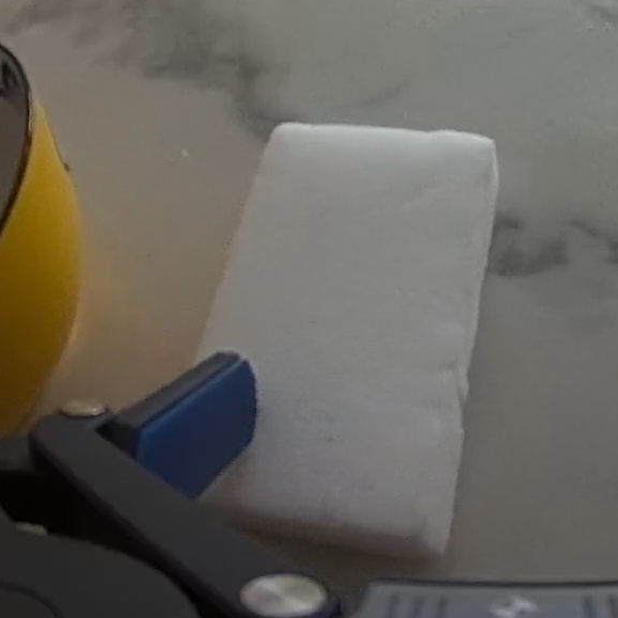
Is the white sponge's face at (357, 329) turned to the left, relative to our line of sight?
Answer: Yes
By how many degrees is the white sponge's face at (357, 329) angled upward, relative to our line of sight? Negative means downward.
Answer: 27
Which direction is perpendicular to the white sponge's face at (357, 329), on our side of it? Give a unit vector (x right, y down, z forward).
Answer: x=-0.24, y=-0.48, z=-0.85
